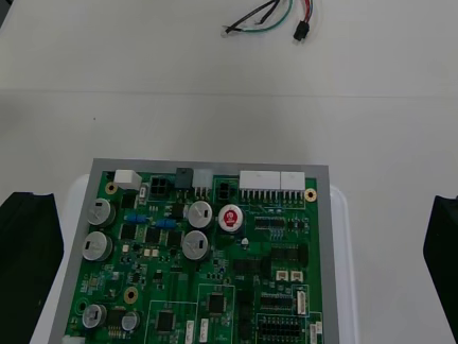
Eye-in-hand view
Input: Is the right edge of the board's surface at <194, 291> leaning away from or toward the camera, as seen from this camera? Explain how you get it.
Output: Normal (right, down, forward): (-0.12, -0.23, -0.97)
Result: toward
